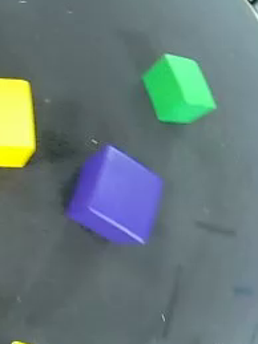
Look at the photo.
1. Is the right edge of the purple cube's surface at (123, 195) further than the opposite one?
Yes.
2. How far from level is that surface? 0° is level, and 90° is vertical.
0 degrees.
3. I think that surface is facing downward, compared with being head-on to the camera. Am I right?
No.
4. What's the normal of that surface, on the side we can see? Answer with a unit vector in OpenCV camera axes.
[0.52, -0.23, -0.82]
